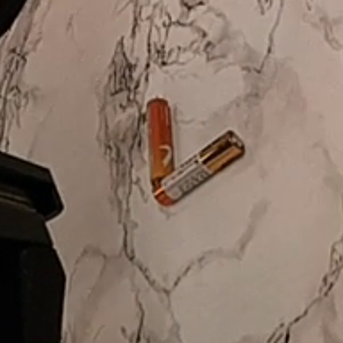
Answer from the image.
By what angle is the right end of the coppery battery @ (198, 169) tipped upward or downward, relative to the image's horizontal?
36 degrees upward
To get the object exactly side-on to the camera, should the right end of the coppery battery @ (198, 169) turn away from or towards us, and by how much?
turn it 21 degrees away from us
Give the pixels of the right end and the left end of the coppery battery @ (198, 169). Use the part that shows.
(240, 139) and (157, 199)
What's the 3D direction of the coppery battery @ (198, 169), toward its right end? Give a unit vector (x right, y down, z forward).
x=0.73, y=-0.55, z=-0.40
